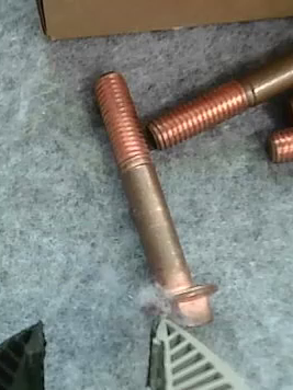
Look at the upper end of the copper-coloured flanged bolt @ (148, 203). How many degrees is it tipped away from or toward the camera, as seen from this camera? 17° away.
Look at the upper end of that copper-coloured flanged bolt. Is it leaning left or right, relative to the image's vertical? Left.
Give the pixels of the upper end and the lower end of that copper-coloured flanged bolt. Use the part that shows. (105, 74) and (190, 328)
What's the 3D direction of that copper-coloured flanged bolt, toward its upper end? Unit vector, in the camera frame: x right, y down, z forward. (-0.31, -0.90, 0.29)
